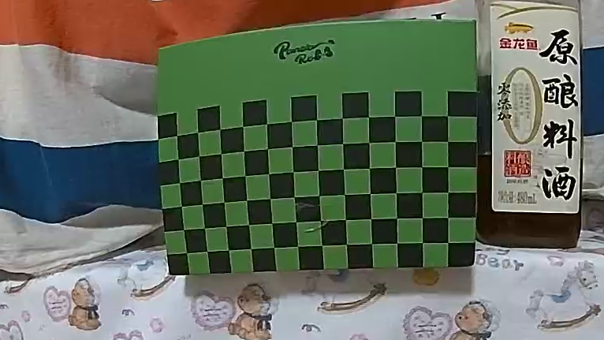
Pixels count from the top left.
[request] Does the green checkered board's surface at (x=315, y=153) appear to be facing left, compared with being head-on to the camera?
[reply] Yes.
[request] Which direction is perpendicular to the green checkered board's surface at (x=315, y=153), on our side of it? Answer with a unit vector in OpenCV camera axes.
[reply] x=-0.21, y=0.05, z=-0.98
